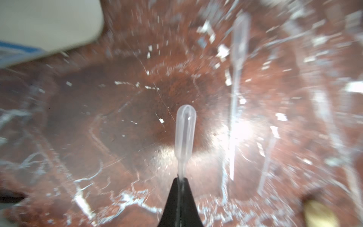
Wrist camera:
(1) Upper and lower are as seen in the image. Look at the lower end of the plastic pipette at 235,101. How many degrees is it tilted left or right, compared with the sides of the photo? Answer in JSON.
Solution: {"direction": "left", "degrees": 4}
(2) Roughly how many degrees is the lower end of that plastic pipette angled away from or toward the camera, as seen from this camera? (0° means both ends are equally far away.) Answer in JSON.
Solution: {"direction": "away", "degrees": 9}
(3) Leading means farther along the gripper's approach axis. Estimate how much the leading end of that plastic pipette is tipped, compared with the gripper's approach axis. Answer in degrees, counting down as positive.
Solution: -75
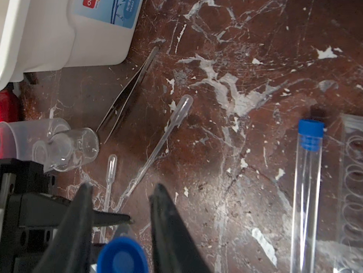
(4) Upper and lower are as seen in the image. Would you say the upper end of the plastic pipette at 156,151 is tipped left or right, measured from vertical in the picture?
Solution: Right
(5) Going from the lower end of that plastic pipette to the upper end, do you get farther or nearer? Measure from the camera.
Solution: Nearer
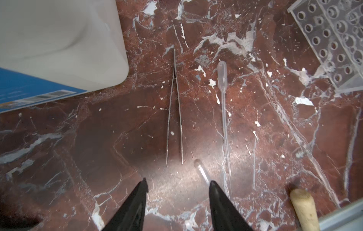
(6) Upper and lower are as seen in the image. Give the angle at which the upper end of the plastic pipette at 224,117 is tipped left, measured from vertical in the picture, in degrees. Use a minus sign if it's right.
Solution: 4
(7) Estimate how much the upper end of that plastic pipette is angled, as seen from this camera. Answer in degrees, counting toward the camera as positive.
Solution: 5
